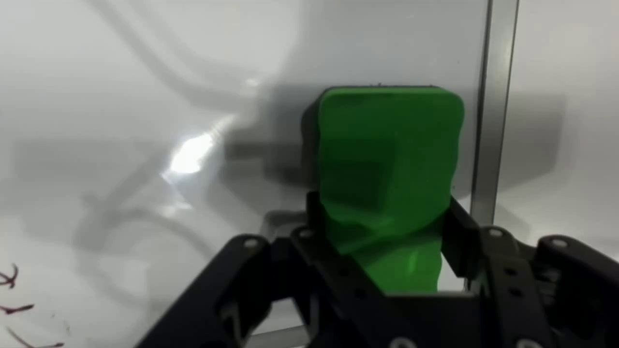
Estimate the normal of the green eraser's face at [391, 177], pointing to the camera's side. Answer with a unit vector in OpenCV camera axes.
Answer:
x=0.01, y=0.34, z=-0.94
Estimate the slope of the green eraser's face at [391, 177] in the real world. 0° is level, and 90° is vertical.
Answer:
8 deg
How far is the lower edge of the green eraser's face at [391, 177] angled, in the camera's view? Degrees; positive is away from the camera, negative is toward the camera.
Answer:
21
